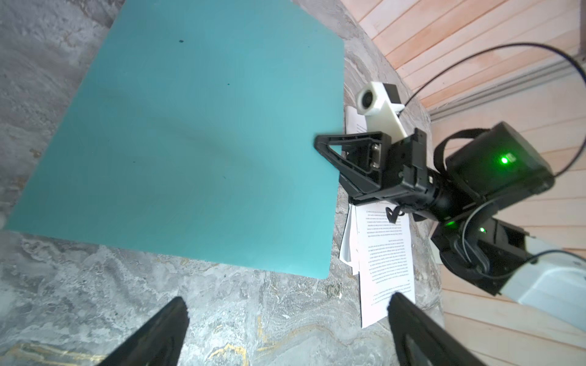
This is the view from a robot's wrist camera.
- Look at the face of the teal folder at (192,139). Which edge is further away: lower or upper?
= The upper edge.
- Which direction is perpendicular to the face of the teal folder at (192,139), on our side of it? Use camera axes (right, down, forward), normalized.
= x=0.45, y=-0.24, z=-0.86
